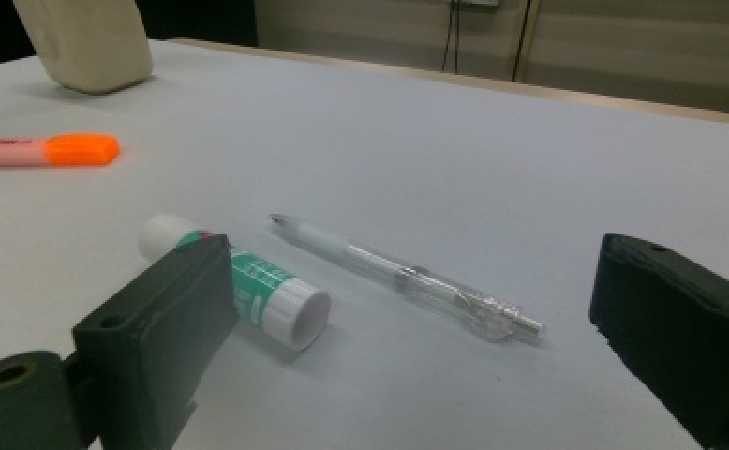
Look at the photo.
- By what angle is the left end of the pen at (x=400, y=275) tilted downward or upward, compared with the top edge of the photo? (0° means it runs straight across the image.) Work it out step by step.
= Ends: left (x=270, y=217); right (x=540, y=337)
Result: 24° up
